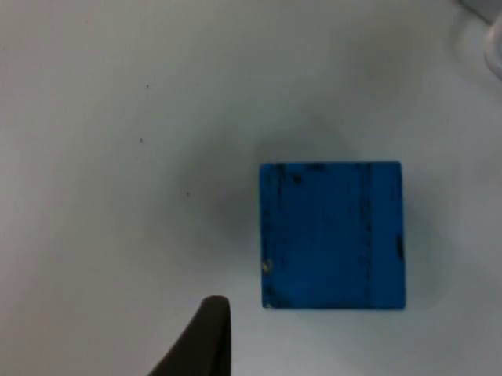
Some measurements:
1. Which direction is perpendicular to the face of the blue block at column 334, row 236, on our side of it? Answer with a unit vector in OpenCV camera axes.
x=-0.06, y=-0.07, z=-1.00
